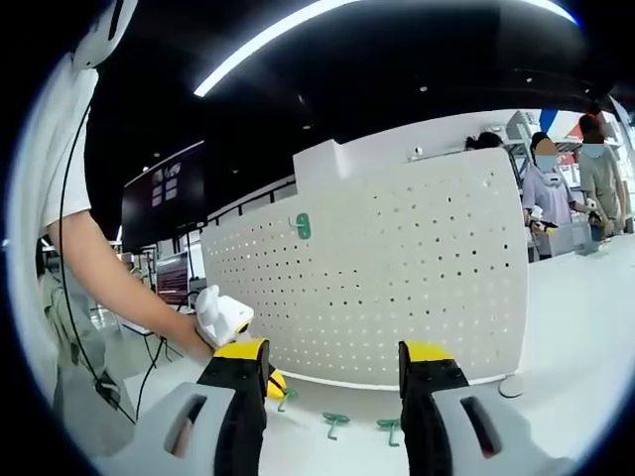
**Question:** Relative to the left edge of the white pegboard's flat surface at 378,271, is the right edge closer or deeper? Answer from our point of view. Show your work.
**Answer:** Normal (right, down, forward): x=-0.49, y=0.04, z=-0.87
Result: closer

